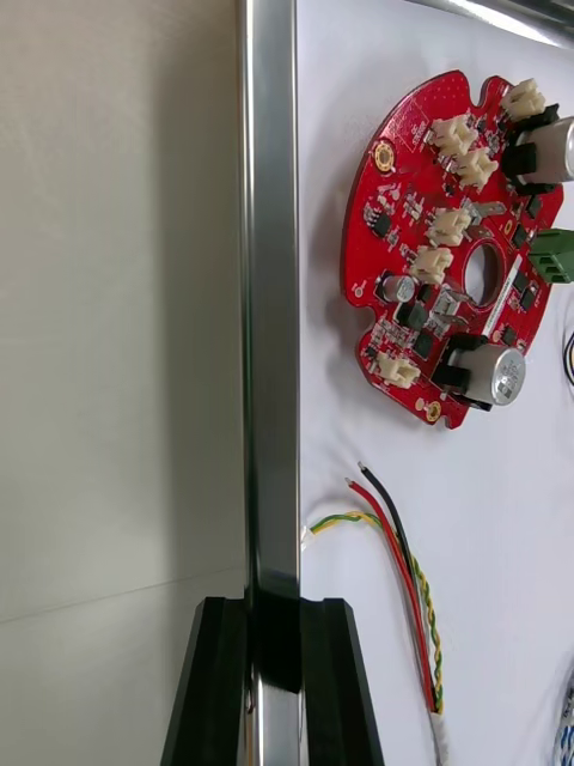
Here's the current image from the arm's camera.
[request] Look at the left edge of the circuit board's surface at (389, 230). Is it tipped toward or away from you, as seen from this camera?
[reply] toward
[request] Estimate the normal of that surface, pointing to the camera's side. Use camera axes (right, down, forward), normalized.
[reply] x=0.48, y=0.16, z=-0.86
